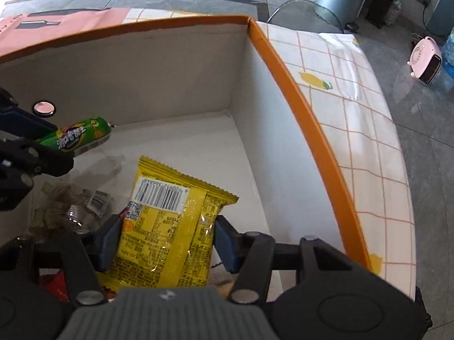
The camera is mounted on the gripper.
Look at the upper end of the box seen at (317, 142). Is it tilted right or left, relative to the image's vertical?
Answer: left
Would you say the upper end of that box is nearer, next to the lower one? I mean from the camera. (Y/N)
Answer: N
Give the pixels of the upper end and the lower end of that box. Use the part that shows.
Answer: (247, 22) and (362, 273)
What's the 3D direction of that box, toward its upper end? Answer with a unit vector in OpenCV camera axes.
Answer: [-0.27, -0.89, 0.38]
